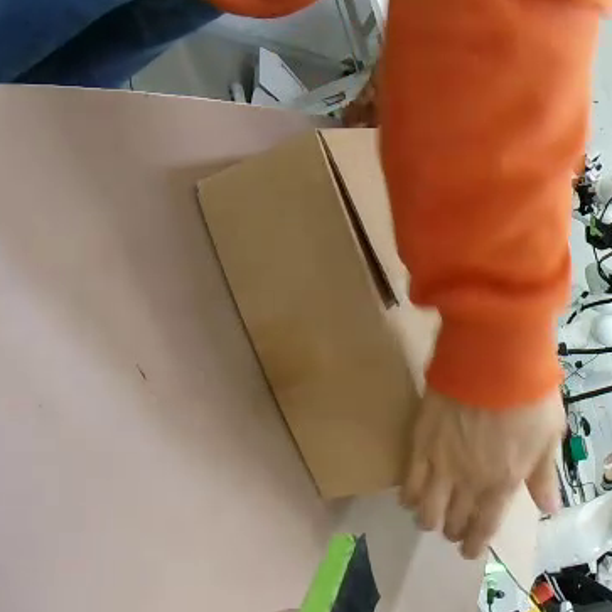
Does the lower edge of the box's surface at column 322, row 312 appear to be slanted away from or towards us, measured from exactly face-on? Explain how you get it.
Normal (right, down, forward): (-0.43, 0.23, -0.87)
Result: Away.
